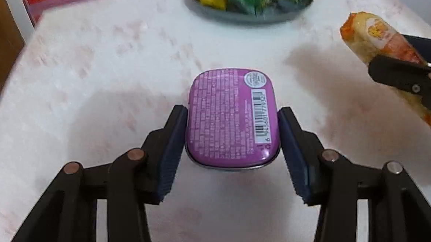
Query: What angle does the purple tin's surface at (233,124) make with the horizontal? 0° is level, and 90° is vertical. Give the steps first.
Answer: Normal (right, down, forward): [-0.06, -0.40, -0.91]
Up: [-0.03, -0.52, -0.85]
Result: 8 deg
